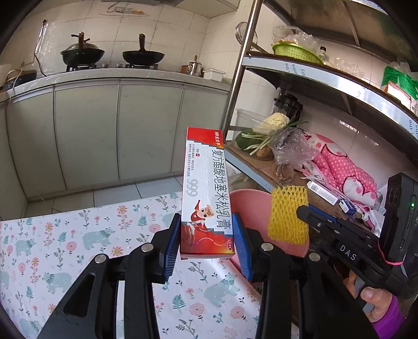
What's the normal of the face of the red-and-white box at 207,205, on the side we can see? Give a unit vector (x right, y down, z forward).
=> x=0.15, y=-0.63, z=-0.76
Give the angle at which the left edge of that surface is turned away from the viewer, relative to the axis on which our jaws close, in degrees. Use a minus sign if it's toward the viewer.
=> -7
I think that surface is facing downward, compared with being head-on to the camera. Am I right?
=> No.
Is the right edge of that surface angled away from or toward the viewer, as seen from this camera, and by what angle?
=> 9 deg away.
